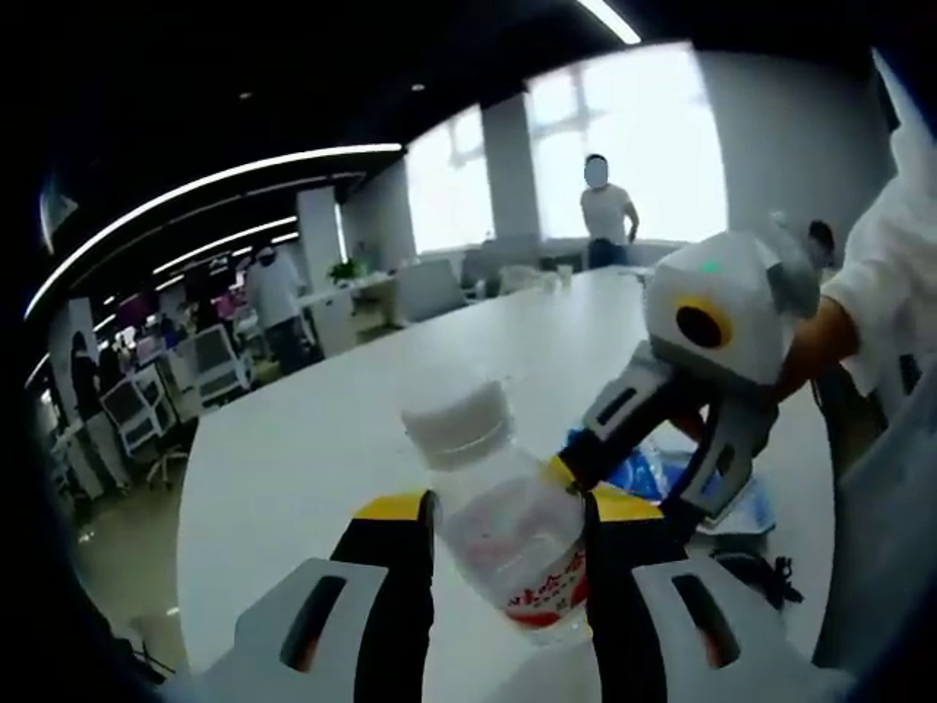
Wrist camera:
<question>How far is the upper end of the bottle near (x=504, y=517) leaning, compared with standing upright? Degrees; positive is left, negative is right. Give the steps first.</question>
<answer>Ends: upper (x=447, y=384); lower (x=568, y=643)
Axis, lower to upper (right, down, forward): x=-0.36, y=-0.93, z=0.09
Up: x=-0.16, y=-0.92, z=-0.36
Result: 15</answer>
